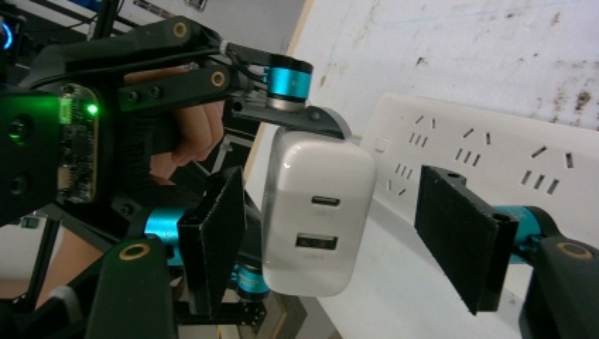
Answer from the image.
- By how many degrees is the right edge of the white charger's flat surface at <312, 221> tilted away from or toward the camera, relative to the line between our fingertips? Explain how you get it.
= Normal (right, down, forward): x=-0.01, y=0.33, z=-0.94
Line between the fingertips: x=1.00, y=0.01, z=0.01
Result: Toward the camera by 1 degree
